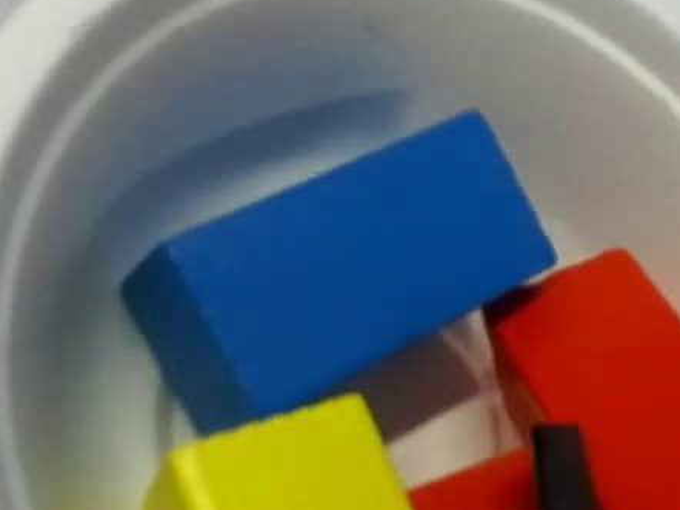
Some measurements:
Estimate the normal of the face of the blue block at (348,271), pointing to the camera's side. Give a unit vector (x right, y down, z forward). (0.33, -0.33, -0.89)
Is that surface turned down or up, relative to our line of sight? up
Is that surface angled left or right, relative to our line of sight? right
